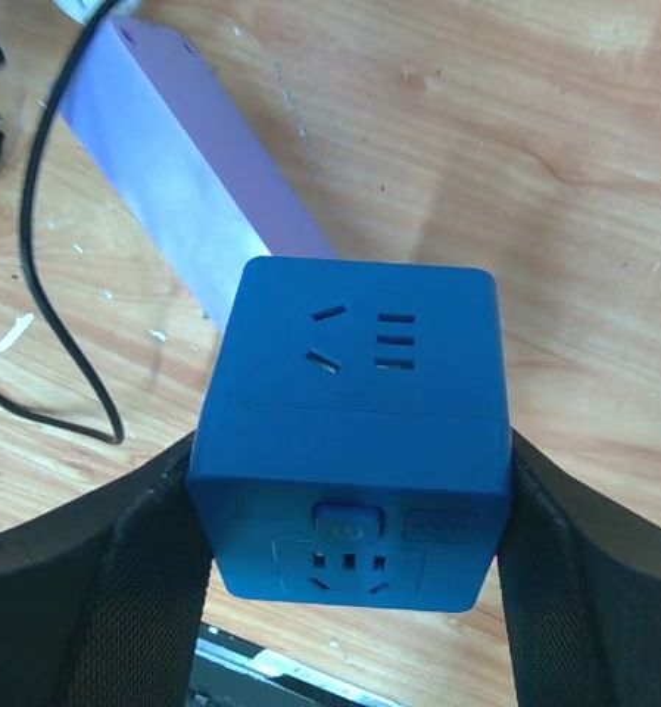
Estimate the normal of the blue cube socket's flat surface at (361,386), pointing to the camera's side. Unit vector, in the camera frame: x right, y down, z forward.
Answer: x=-0.02, y=-0.64, z=-0.77
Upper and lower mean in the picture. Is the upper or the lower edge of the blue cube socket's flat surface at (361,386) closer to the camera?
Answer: Lower.
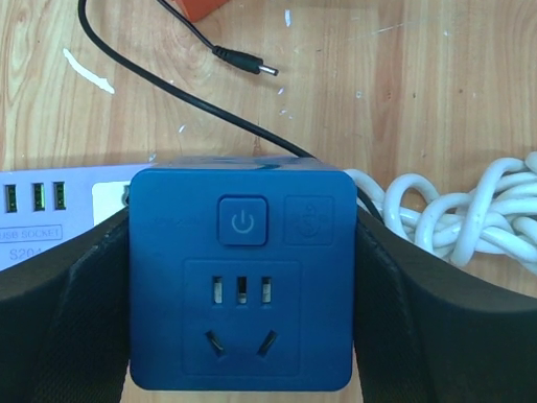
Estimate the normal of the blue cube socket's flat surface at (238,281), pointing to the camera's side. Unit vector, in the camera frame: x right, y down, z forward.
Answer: x=-0.01, y=0.09, z=-1.00
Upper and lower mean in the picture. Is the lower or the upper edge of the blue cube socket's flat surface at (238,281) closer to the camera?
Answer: Upper.
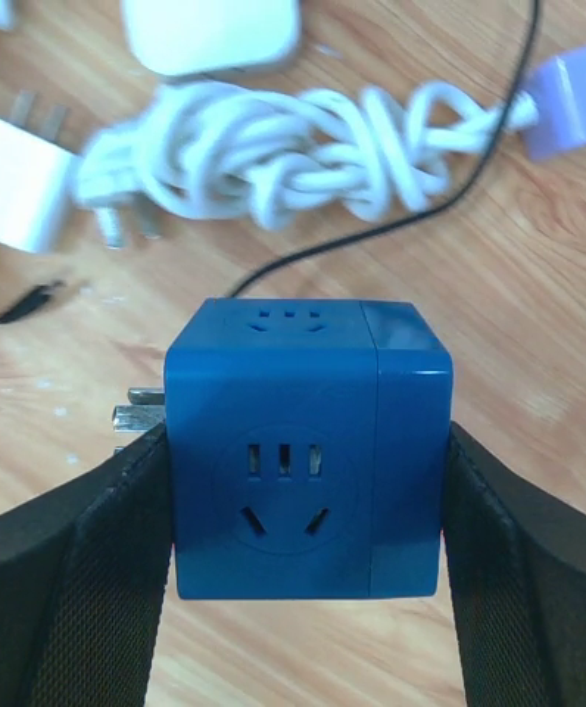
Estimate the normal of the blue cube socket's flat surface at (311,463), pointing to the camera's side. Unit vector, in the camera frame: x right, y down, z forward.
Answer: x=0.01, y=0.29, z=-0.96
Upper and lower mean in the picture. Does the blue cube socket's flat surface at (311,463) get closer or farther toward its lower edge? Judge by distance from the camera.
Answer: Farther.
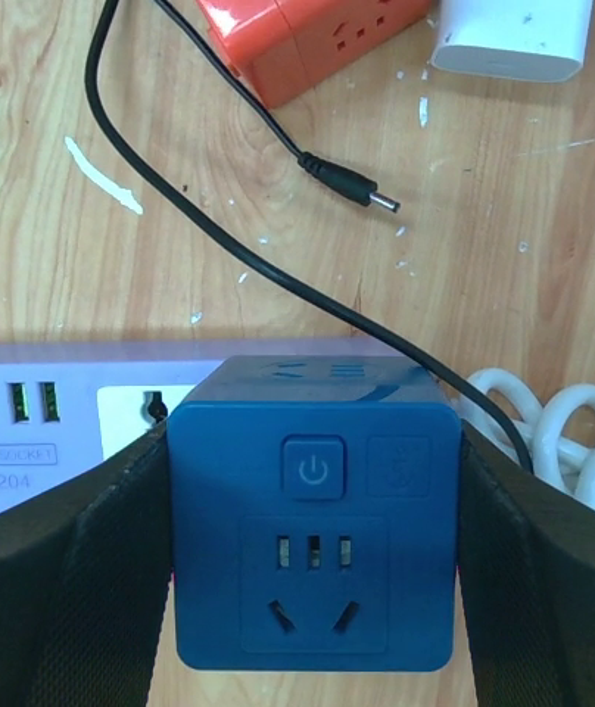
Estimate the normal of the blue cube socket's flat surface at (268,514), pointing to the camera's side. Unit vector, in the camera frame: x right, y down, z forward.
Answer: x=-0.09, y=0.12, z=-0.99
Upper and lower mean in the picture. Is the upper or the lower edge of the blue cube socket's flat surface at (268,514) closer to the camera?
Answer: Upper.
